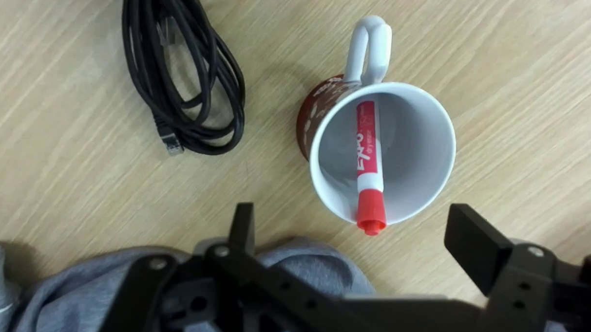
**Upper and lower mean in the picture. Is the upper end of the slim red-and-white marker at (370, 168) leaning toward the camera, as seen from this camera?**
no

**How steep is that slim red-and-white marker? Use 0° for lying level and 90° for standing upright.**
39°

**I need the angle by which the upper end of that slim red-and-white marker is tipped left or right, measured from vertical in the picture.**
left by 1°

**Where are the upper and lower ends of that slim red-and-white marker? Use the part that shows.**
(369, 100) and (371, 235)

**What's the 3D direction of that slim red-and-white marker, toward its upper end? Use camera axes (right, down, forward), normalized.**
[0.05, -0.93, 0.36]

